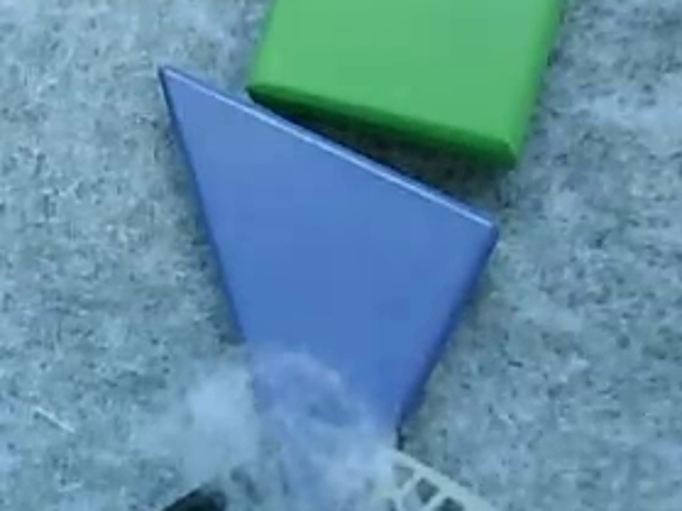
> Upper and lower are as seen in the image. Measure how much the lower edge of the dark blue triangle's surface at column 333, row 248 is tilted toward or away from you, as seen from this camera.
toward by 11 degrees
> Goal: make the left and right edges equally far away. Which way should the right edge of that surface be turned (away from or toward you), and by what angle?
turn it away from me by 7 degrees
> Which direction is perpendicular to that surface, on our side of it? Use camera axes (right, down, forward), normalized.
x=-0.11, y=-0.18, z=-0.98
